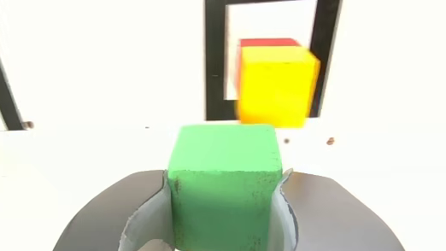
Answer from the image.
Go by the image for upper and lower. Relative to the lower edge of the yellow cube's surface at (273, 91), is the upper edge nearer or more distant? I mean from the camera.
Nearer
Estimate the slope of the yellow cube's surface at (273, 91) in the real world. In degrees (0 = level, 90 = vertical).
4 degrees
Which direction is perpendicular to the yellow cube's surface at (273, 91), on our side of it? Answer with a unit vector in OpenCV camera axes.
[0.01, 0.44, -0.90]
